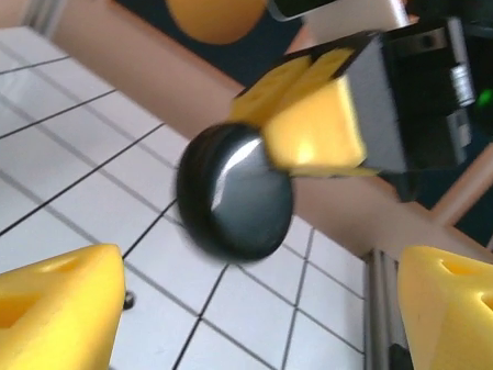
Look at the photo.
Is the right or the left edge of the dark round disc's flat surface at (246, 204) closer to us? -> left
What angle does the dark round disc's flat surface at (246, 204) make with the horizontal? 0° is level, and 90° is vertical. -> 45 degrees
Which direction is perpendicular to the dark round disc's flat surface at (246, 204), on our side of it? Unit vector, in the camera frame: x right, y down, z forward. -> x=0.66, y=-0.01, z=-0.75
